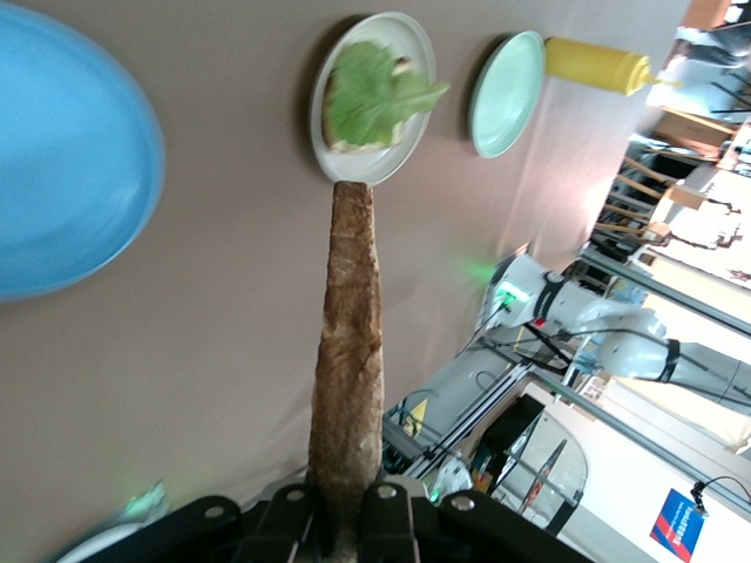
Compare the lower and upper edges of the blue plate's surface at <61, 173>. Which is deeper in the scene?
lower

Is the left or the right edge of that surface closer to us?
left

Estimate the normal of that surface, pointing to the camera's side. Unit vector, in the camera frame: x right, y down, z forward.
(0.68, 0.46, -0.57)

